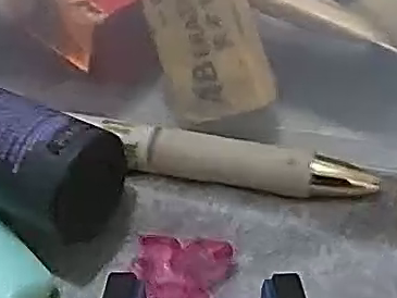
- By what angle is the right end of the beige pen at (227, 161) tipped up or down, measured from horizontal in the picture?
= Down by 11 deg.
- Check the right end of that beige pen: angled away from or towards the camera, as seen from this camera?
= Towards.
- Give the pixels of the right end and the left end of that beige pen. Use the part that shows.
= (379, 192) and (76, 130)
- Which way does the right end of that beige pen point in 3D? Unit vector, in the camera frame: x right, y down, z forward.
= (0.94, 0.19, -0.27)
